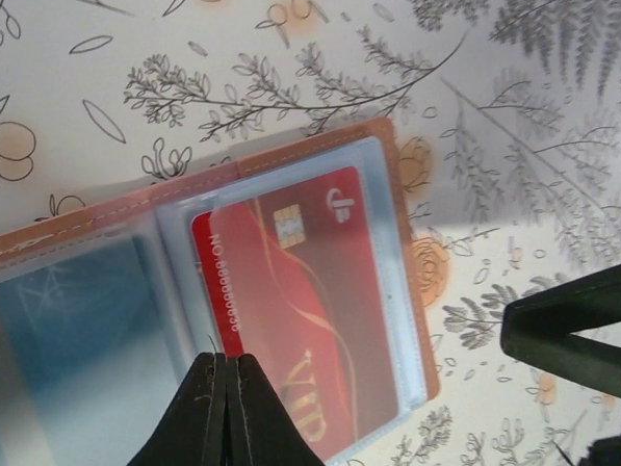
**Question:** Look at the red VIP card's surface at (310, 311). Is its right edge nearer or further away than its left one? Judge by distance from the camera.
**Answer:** further away

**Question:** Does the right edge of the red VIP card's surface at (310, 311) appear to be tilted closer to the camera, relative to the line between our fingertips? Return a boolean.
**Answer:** false

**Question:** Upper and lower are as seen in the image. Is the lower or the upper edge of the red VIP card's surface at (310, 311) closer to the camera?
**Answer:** upper

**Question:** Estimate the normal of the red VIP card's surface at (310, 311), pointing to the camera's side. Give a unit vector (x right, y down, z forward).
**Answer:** (0.61, 0.12, -0.79)

